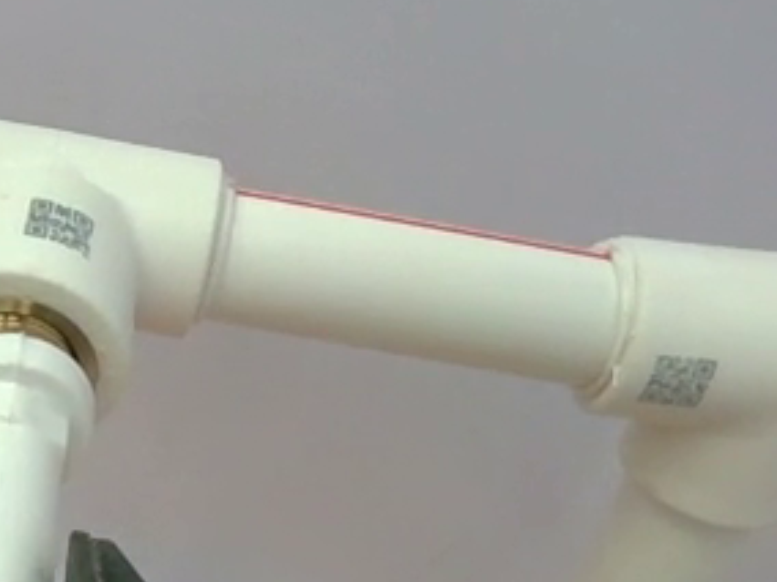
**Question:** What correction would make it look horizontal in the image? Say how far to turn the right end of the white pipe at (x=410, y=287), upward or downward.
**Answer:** Turn it 11 degrees upward

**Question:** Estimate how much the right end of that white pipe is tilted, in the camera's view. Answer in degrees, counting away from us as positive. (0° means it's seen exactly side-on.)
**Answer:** 21

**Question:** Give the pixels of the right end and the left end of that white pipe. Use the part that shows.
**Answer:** (x=620, y=327) and (x=219, y=251)

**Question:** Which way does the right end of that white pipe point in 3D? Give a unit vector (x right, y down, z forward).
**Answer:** x=0.92, y=0.20, z=0.34

